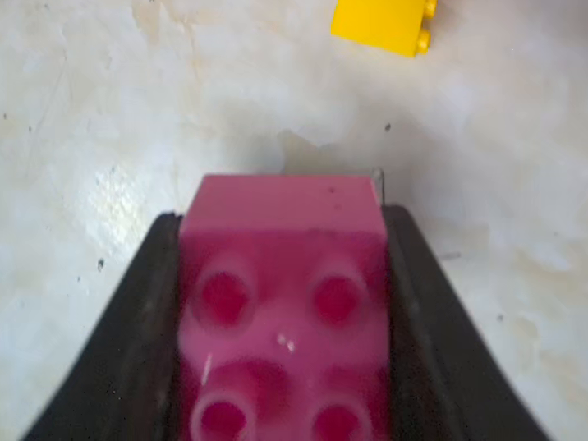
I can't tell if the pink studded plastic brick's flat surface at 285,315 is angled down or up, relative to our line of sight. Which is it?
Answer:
down
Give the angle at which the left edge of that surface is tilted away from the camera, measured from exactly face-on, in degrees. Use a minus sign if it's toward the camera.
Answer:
-1
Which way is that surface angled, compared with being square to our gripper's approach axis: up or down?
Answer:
up
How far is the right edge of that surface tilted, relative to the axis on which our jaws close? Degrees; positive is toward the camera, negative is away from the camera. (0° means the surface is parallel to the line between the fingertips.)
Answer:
-1
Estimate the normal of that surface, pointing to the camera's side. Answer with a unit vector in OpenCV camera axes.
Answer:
x=0.04, y=0.28, z=-0.96
